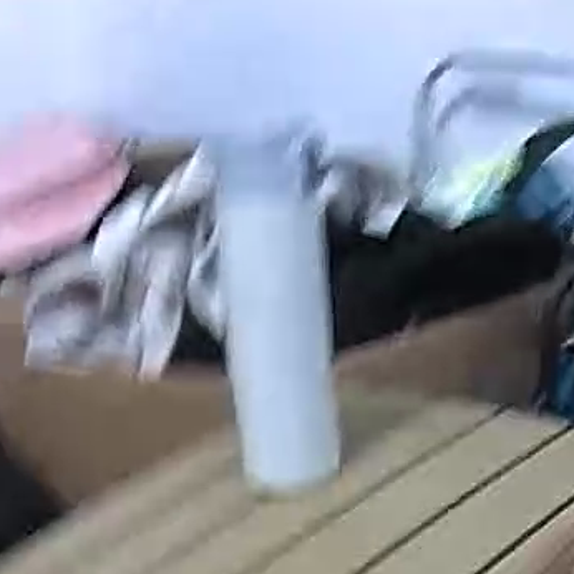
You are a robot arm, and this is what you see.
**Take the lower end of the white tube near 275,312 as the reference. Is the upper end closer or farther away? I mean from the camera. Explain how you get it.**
Ends: upper 263,135; lower 295,490
Axis, lower to upper (right, down, forward): x=-0.11, y=-0.96, z=-0.25
Result: closer

